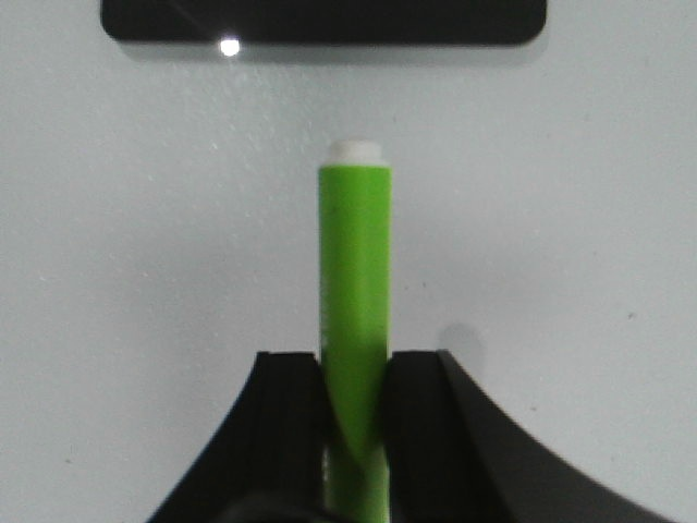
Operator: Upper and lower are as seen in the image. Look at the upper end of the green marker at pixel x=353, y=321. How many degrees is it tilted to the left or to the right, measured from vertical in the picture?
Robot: To the left by 2°.
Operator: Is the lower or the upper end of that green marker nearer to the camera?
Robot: The upper end.
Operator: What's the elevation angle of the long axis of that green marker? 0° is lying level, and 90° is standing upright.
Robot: 12°.
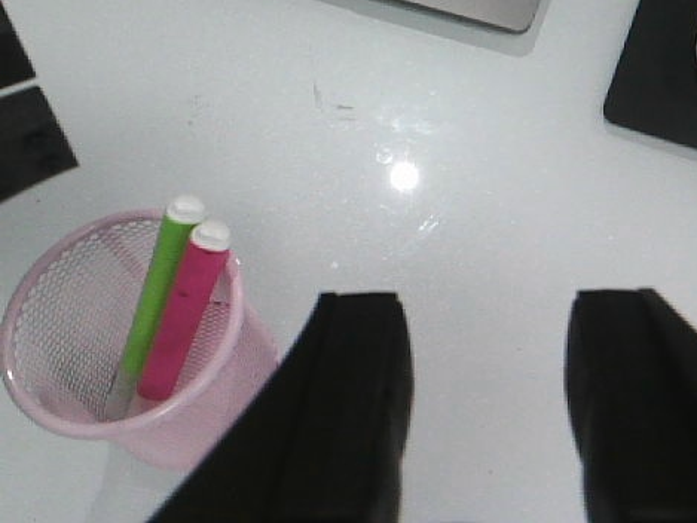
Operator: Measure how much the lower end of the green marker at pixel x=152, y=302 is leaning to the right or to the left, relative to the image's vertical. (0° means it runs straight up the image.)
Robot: To the left by 18°.
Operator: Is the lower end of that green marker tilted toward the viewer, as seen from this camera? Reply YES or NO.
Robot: NO
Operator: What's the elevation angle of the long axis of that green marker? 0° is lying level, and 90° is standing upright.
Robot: 52°.
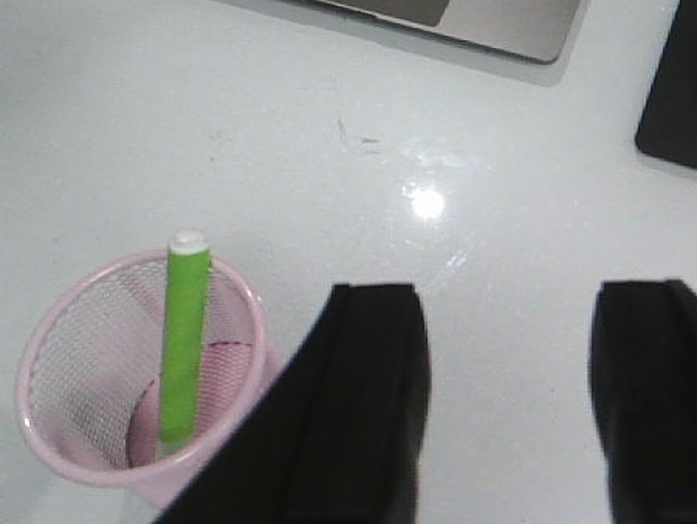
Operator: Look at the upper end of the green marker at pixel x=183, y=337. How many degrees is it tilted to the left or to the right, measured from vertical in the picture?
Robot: To the right by 4°.
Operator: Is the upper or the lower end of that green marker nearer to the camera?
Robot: The upper end.
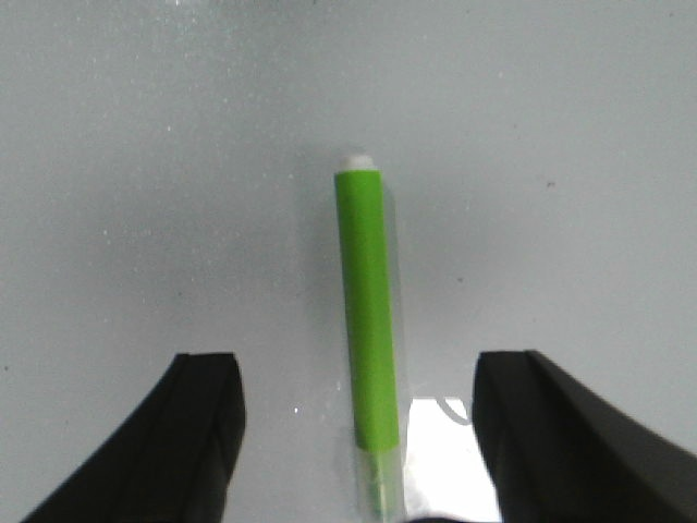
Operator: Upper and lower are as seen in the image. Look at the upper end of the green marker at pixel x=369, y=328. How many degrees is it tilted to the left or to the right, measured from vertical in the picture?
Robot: To the left by 5°.
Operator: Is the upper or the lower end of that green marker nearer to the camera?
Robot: The upper end.
